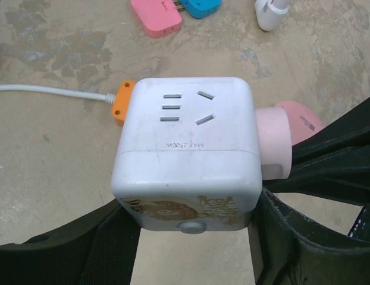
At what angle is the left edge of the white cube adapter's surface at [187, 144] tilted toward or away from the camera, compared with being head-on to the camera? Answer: away from the camera by 5°
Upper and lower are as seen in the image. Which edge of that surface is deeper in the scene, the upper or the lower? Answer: the upper edge
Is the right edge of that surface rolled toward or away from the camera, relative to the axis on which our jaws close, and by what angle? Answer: toward the camera by 1°
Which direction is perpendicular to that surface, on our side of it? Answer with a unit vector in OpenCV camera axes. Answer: (-0.09, -0.54, -0.84)
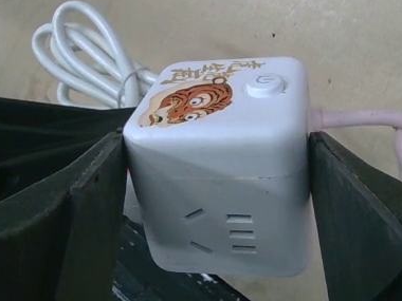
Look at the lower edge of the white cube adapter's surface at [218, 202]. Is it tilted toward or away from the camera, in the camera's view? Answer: away from the camera
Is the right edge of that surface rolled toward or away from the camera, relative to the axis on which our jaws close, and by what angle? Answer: toward the camera by 9°
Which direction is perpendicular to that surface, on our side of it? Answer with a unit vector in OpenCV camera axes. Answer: (-0.20, 0.59, -0.78)
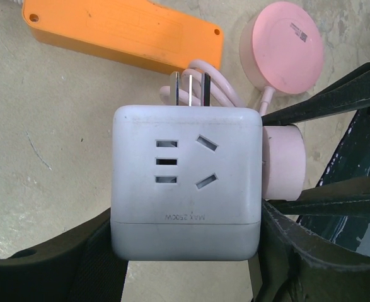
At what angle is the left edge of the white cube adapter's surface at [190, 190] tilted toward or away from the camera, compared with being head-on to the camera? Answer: away from the camera by 1°
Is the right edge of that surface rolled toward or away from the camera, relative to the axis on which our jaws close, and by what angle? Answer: away from the camera by 2°
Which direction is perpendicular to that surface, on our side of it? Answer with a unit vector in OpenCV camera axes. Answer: (-0.04, 0.00, -1.00)
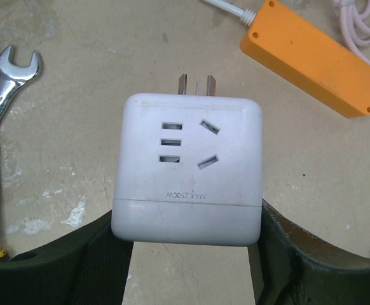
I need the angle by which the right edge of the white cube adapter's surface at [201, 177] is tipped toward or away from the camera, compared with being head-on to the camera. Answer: 0°
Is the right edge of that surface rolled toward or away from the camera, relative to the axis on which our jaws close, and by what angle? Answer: away from the camera by 1°
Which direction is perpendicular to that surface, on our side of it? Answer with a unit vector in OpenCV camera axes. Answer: (-0.06, -0.19, -0.98)
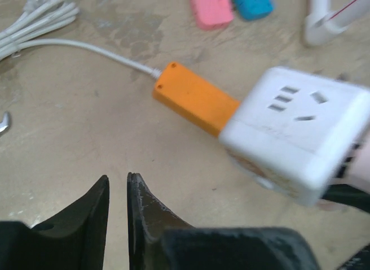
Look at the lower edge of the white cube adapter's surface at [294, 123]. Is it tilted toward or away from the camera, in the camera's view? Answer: toward the camera
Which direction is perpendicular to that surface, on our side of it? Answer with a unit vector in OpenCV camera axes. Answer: (-0.34, -0.43, -0.84)
